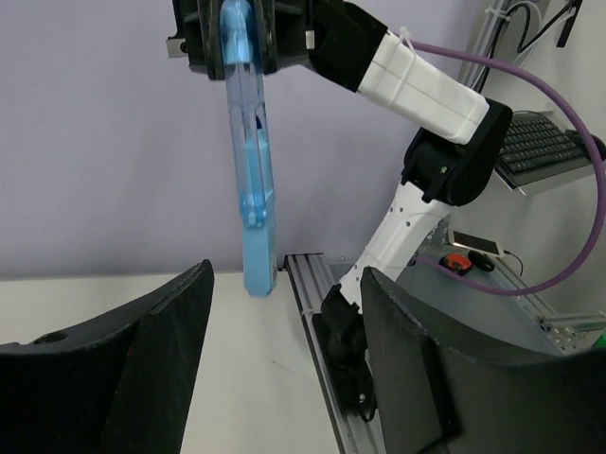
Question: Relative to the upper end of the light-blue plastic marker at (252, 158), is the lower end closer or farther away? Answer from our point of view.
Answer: farther away

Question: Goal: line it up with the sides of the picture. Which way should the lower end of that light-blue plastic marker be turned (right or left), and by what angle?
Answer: turn it left by 6 degrees

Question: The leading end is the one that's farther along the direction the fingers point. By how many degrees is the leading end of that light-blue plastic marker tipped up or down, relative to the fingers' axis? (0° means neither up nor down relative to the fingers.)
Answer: up by 61 degrees

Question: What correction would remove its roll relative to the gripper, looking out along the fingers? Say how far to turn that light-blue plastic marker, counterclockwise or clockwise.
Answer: turn it clockwise by 4 degrees

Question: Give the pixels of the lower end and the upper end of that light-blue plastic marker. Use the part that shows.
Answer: (266, 296) and (236, 0)

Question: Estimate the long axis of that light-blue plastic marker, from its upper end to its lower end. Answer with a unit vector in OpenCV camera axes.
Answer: (0.05, 0.93, 0.35)

